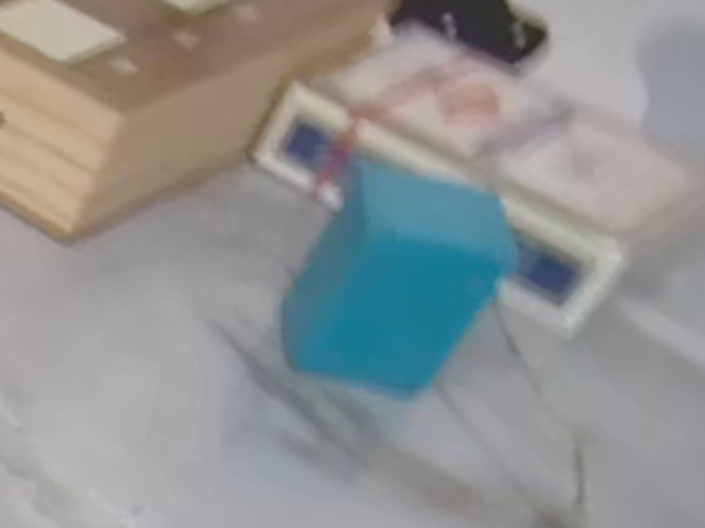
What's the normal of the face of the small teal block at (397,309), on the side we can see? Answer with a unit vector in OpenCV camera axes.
(0.09, 0.39, -0.92)
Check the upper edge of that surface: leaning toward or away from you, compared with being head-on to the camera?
toward
